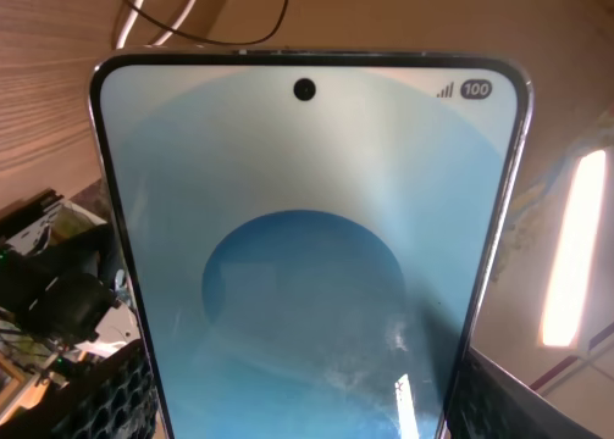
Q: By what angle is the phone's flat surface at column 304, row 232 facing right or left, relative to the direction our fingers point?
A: left by 1°
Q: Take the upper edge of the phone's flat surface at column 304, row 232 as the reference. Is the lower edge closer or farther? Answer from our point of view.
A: farther
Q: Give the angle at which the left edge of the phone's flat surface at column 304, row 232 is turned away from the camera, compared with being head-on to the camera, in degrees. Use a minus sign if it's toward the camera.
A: 1
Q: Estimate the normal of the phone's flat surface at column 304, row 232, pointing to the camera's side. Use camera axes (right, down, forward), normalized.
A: x=-0.01, y=0.41, z=-0.91
